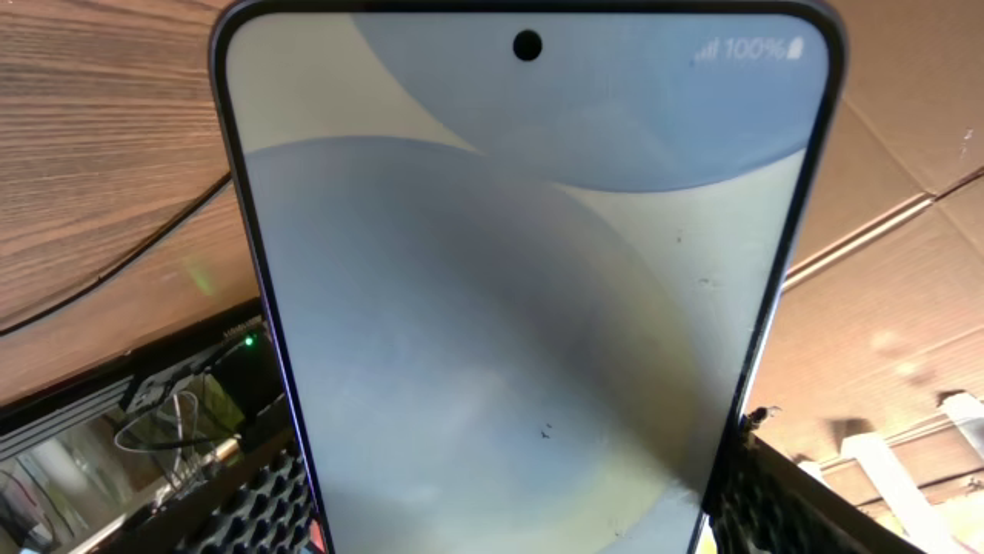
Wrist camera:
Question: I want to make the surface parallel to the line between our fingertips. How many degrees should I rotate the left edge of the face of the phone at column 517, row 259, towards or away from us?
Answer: turn it towards us by 1 degree

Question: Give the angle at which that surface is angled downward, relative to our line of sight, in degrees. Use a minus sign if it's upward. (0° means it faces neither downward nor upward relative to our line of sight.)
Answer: 23

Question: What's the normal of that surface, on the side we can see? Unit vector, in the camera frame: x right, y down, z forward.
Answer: [-0.02, 0.43, -0.90]

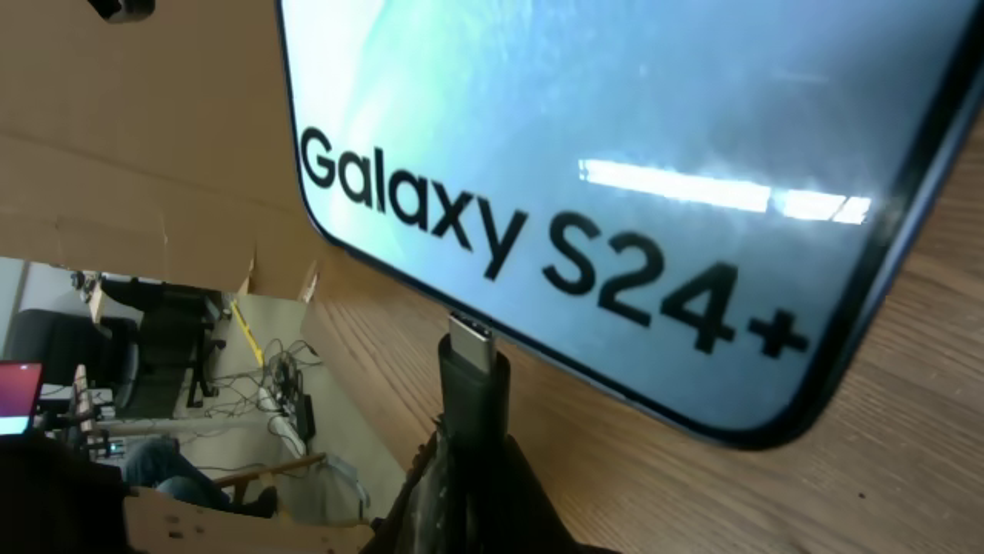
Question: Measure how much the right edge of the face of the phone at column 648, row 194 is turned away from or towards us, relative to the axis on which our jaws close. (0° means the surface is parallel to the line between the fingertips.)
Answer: towards by 38 degrees

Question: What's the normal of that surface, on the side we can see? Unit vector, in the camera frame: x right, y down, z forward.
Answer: [-0.62, 0.29, -0.73]

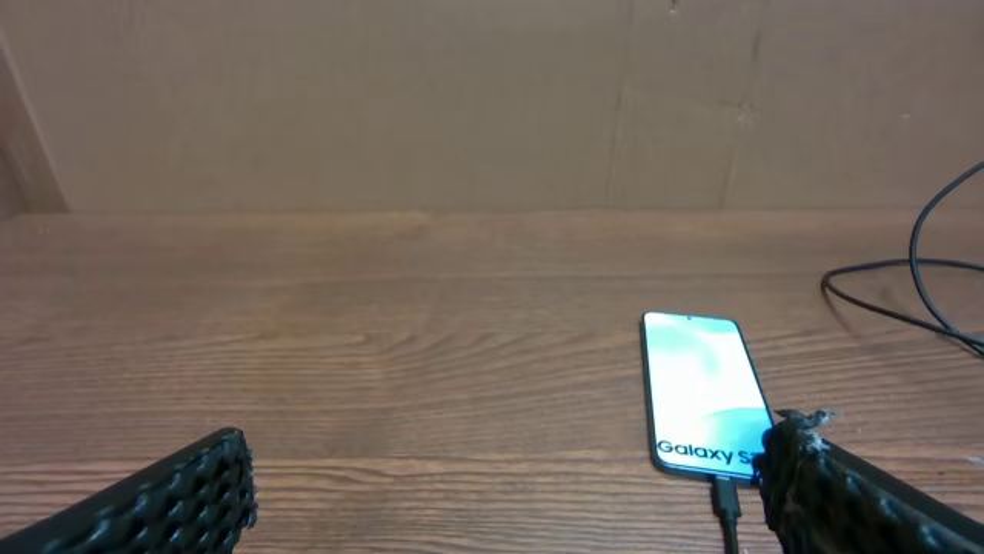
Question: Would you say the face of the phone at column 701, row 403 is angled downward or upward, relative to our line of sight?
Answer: up

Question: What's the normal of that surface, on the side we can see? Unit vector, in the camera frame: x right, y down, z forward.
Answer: [-0.01, -0.86, -0.51]

